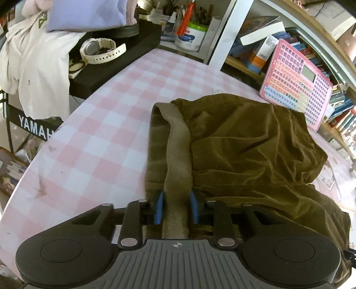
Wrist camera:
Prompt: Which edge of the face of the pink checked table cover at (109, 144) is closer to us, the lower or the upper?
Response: the lower edge

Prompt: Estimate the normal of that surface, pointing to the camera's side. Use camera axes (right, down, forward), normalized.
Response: [0.29, -0.61, -0.74]

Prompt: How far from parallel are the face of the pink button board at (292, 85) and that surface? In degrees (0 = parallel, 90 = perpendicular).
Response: 64 degrees

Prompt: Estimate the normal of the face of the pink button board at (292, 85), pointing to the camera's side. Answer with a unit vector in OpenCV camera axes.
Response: [0.00, 0.39, -0.92]

